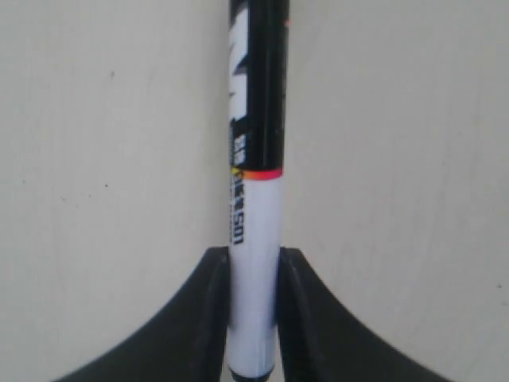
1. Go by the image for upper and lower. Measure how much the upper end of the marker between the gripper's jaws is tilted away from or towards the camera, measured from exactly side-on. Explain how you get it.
Ends: upper (260, 0); lower (252, 381)
Axis, lower to upper (right, down, forward): [0.02, -0.96, -0.28]
Result: towards by 20°
